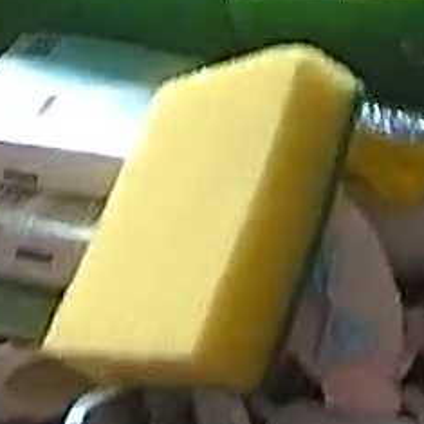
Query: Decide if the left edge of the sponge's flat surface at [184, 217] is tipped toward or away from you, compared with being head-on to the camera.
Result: Away.
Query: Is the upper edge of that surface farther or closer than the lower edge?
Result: Farther.
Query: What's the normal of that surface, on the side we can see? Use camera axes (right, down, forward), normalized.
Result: [-0.71, -0.46, -0.54]
